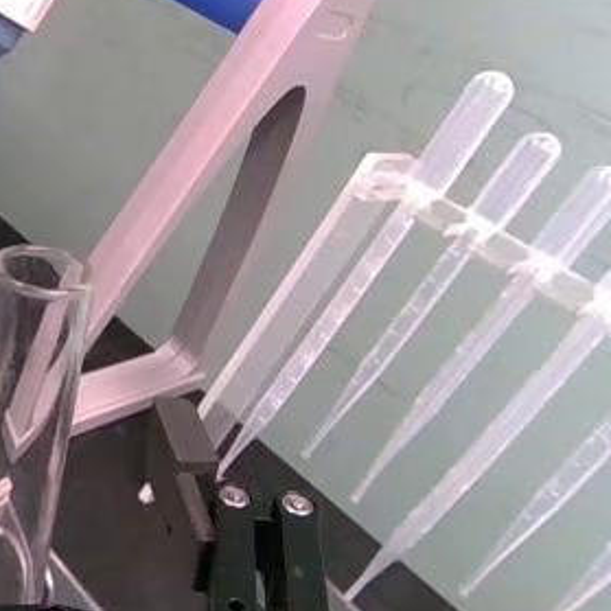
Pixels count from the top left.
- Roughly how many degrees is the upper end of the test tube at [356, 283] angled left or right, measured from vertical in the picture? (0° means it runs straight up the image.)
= 36° right.
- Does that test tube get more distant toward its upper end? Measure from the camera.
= Nope.
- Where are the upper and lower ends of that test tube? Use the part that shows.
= [505, 74] and [218, 474]
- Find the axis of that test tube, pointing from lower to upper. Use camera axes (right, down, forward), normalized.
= (0.52, -0.79, -0.32)
